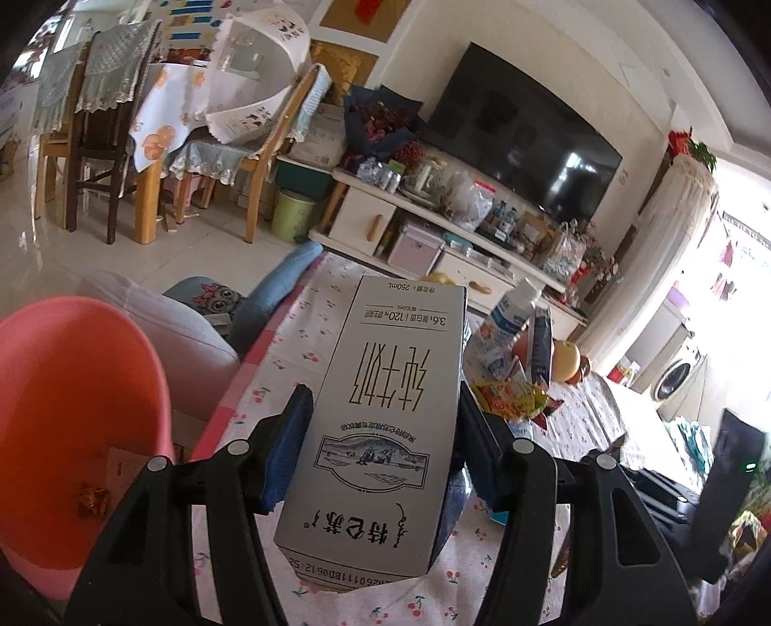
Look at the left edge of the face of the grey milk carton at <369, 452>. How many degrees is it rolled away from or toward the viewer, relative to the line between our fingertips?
Away by 6°
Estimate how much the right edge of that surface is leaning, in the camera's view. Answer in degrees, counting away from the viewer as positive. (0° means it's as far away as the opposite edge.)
-8
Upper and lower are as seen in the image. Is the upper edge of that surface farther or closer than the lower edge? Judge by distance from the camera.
Farther
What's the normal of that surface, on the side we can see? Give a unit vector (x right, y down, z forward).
[-0.08, -0.61, -0.79]
